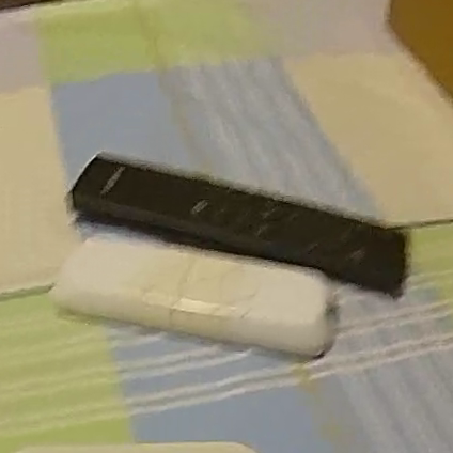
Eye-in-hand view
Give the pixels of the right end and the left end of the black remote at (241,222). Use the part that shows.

(409,267) and (70,183)

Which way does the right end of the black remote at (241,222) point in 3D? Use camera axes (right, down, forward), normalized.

(0.96, 0.23, -0.16)

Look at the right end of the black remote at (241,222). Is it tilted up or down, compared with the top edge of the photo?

Down.

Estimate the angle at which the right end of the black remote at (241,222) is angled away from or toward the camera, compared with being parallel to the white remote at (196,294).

0 degrees.

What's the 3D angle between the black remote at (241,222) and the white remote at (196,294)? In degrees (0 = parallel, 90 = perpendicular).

3 degrees.

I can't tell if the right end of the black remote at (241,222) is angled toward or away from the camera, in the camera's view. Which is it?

Toward the camera.

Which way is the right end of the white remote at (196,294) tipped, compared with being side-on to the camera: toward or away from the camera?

Toward the camera.

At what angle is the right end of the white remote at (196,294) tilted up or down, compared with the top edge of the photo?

Down by 12 degrees.

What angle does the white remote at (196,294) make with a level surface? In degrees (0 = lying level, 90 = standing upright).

1 degree.

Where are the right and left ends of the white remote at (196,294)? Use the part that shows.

(337,326) and (55,265)

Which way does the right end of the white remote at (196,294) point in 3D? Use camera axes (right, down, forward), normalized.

(0.97, 0.19, -0.16)

